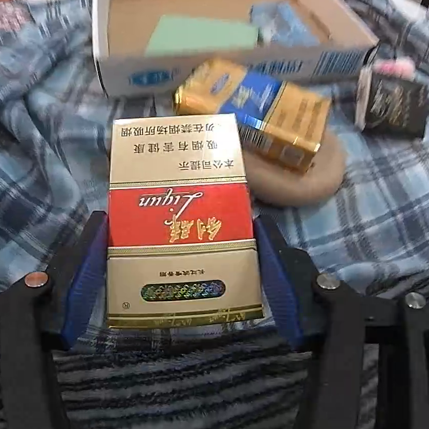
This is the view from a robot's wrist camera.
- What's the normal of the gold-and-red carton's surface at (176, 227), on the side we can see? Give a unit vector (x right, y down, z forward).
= (0.08, -0.29, -0.95)
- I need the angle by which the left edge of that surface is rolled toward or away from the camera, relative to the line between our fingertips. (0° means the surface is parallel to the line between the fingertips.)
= 2° away
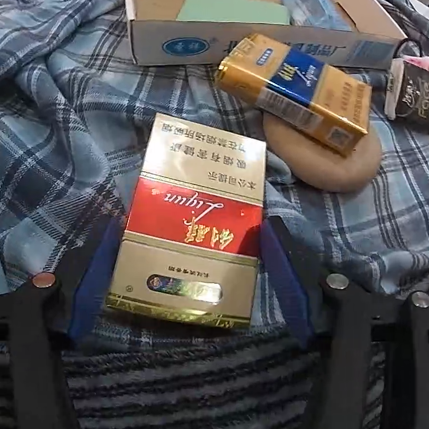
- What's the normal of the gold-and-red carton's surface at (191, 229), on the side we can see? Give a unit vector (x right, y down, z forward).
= (0.24, -0.35, -0.91)
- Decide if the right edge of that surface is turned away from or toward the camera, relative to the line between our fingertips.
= Away
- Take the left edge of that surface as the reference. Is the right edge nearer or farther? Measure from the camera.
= Farther
